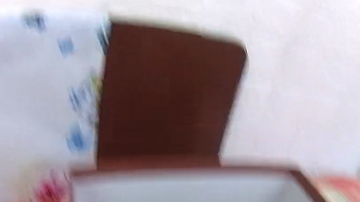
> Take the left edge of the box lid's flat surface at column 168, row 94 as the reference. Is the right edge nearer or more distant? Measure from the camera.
more distant
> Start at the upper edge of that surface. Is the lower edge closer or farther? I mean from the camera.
farther
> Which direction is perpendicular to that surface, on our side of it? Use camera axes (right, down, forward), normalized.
[0.39, 0.31, -0.87]
